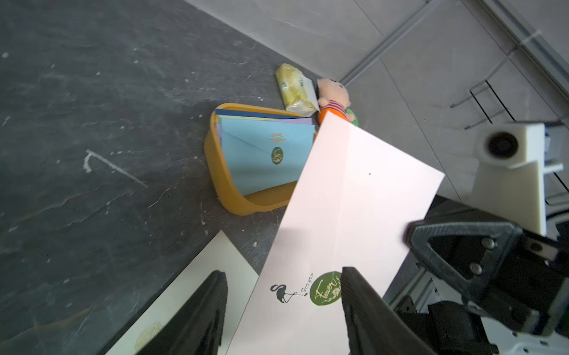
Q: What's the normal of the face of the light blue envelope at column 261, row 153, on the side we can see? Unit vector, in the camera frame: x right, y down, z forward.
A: [0.72, 0.18, -0.68]
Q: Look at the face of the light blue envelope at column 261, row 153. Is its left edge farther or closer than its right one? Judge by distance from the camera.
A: Closer.
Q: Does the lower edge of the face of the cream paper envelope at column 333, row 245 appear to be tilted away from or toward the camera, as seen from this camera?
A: Away.
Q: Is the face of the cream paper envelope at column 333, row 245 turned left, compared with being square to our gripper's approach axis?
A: No.
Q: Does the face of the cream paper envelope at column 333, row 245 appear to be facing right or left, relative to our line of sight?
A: Right.
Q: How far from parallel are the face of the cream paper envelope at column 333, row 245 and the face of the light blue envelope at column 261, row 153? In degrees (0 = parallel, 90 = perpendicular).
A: 34°.
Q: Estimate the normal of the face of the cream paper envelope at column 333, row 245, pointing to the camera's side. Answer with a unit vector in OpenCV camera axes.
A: [0.20, 0.24, -0.95]
